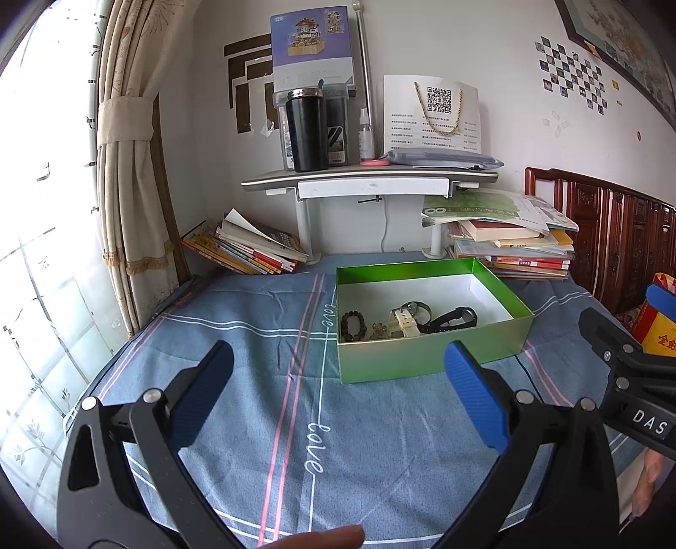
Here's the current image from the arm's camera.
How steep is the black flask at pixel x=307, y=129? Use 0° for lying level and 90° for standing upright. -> 87 degrees
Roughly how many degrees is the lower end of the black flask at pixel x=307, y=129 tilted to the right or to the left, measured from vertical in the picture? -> right by 4 degrees
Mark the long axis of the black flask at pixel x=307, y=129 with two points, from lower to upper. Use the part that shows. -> x=311, y=171 and x=305, y=87
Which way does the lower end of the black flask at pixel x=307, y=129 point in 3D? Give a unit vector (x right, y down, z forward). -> (0.05, 0.87, 0.49)
